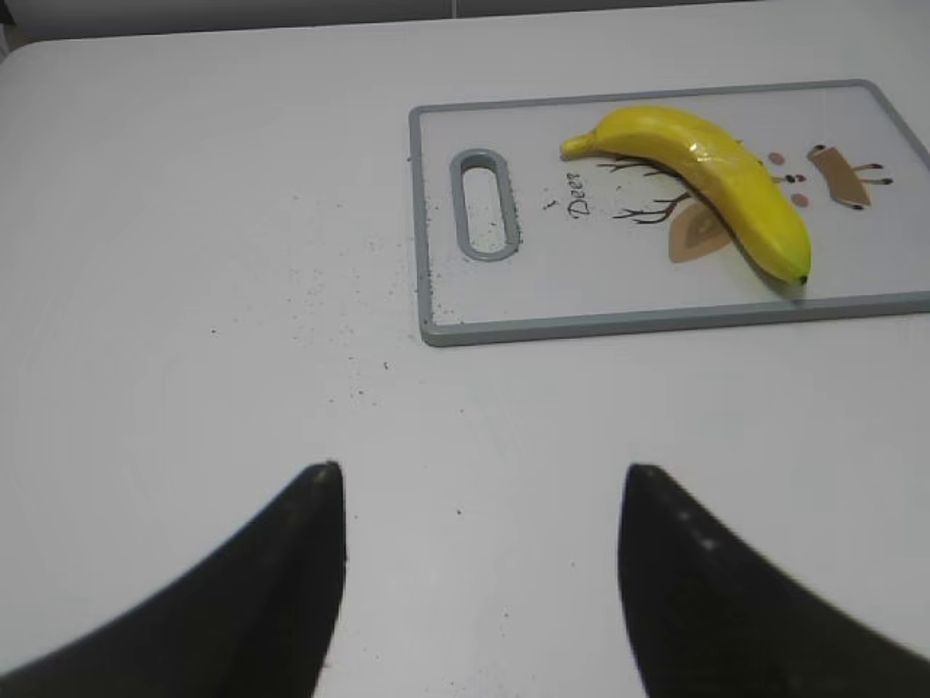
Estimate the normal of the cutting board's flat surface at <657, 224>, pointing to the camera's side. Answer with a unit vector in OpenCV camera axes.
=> [-0.05, -0.60, -0.80]
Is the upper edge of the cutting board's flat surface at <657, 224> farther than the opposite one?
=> yes
